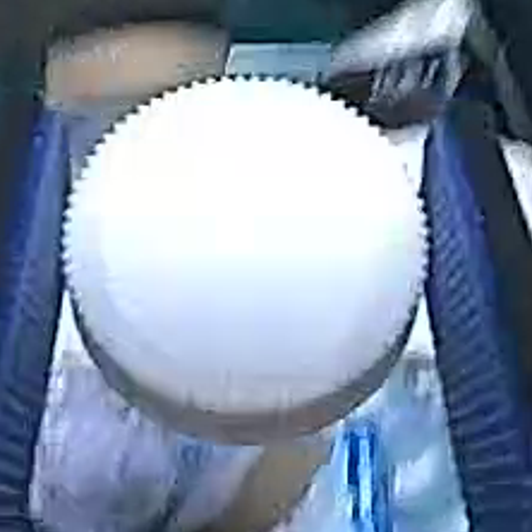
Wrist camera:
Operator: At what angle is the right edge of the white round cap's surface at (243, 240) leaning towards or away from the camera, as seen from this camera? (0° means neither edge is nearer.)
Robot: Towards by 2°.
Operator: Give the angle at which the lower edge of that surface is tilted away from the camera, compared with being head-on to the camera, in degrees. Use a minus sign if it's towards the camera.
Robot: -17
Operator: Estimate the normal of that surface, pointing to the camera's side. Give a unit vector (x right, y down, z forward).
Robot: [-0.02, -0.28, -0.96]
